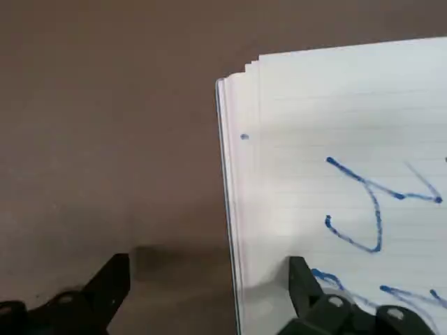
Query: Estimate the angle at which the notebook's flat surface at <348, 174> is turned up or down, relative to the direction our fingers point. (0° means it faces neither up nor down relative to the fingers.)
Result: 5 deg up
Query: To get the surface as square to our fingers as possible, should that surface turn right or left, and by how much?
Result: turn it 6 deg right
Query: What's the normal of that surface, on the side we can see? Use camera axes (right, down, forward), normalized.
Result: [-0.12, 0.03, -0.99]
